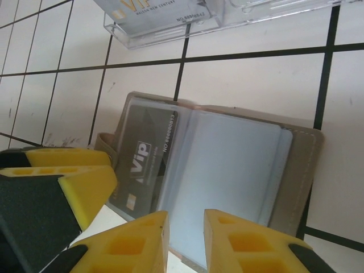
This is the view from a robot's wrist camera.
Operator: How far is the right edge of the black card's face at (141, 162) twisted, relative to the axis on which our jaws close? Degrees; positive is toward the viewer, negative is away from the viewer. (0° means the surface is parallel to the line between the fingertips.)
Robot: 33
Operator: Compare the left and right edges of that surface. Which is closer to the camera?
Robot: the right edge
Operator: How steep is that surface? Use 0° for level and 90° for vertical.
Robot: 1°
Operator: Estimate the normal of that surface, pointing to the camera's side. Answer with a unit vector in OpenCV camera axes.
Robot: (-0.55, -0.15, -0.82)
